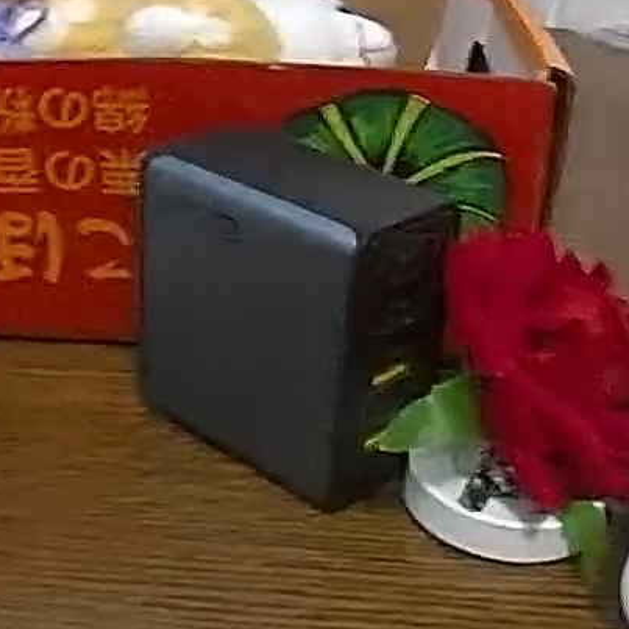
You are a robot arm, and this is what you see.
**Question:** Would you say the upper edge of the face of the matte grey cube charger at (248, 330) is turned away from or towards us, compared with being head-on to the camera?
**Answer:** Towards

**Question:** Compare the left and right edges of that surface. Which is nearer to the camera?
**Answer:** Right

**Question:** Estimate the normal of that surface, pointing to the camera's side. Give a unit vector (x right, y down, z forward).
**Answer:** (-0.65, 0.28, -0.71)

